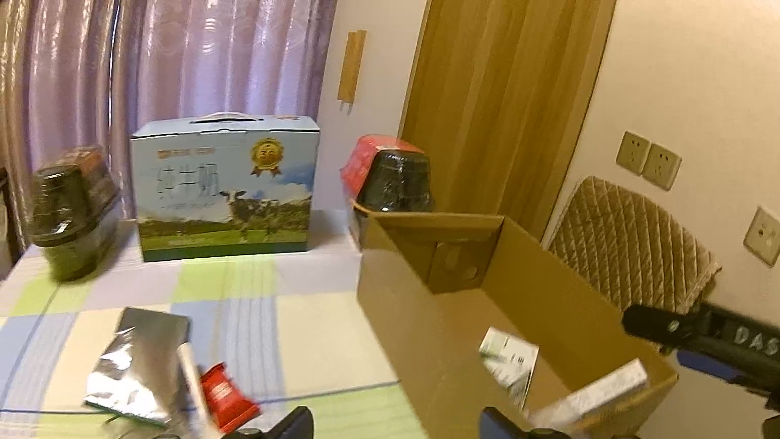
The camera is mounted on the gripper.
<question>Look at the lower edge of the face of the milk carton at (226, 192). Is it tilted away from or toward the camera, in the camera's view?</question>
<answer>away</answer>
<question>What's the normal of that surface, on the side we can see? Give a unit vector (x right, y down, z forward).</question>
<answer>[0.33, 0.43, -0.84]</answer>
